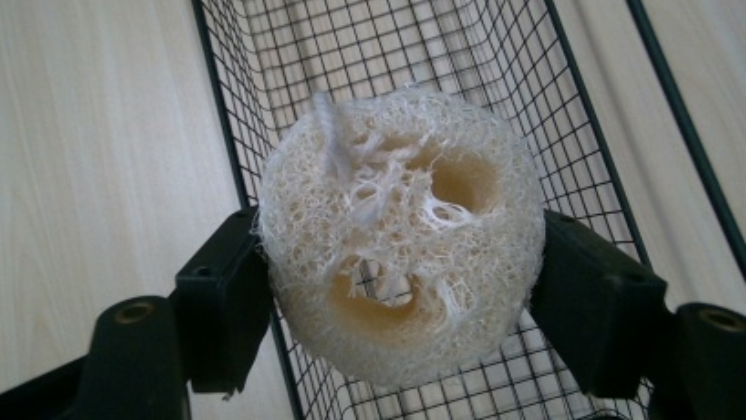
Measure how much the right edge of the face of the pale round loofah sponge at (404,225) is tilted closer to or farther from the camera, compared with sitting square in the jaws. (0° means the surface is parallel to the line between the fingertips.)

0 degrees.

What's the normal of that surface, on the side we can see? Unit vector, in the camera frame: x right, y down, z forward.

[0.05, -0.02, -1.00]

